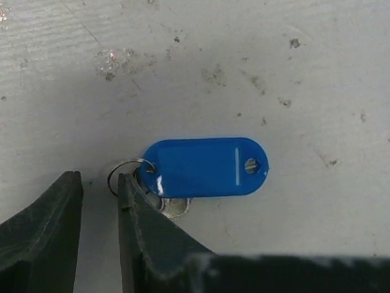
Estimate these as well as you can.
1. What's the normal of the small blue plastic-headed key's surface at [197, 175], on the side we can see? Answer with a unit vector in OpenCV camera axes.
[0.26, 0.07, -0.96]
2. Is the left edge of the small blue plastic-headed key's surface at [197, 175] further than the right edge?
No
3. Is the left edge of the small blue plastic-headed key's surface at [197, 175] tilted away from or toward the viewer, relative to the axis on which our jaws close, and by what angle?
4° toward the viewer
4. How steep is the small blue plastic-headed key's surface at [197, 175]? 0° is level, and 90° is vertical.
6°
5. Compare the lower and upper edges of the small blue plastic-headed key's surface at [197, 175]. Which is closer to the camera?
The upper edge
